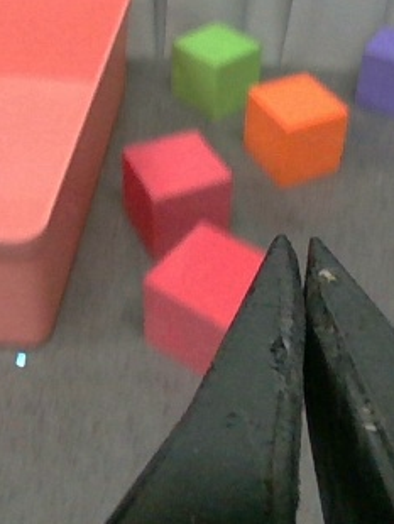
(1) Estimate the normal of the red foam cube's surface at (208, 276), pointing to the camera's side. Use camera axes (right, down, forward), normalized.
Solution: (0.03, -0.67, -0.74)
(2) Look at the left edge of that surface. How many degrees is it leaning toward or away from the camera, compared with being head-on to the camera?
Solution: Toward by 3 deg.
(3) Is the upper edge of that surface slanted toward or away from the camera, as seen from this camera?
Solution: Away.
